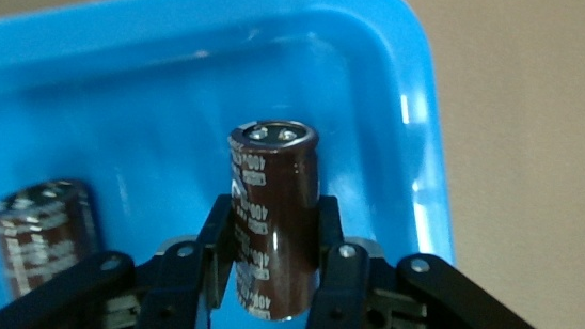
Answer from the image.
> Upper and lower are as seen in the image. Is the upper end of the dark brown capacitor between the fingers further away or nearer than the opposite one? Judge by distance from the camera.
Nearer
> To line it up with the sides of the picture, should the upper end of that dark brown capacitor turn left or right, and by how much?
0 deg
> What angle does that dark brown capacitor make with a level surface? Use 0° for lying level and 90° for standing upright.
1 deg
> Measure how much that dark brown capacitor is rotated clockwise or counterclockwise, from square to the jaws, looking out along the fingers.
Clockwise by 2 deg
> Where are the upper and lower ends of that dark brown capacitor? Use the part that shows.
<275, 120> and <275, 320>
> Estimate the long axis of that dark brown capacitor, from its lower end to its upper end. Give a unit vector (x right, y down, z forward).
x=0.00, y=-0.93, z=-0.36
